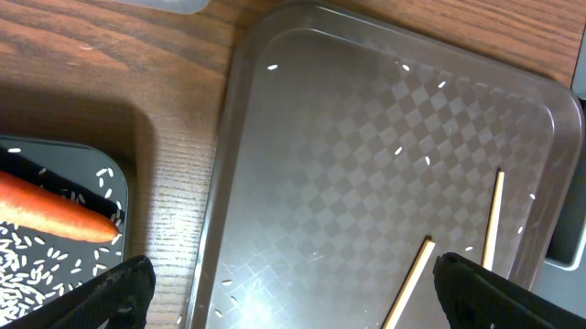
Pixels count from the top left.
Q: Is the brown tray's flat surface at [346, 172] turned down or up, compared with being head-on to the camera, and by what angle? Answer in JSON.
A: {"direction": "down", "degrees": 12}
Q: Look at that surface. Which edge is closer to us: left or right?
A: left
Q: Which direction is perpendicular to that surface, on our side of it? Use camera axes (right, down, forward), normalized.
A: (0.20, 0.17, -0.96)
